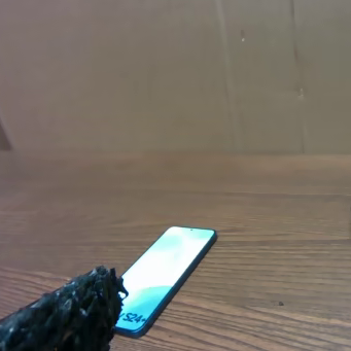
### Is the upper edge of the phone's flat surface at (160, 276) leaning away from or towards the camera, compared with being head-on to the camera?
Away

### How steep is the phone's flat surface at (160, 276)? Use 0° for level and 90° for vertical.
1 degree

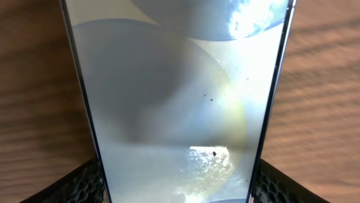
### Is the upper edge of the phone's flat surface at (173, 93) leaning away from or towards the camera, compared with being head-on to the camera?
Towards

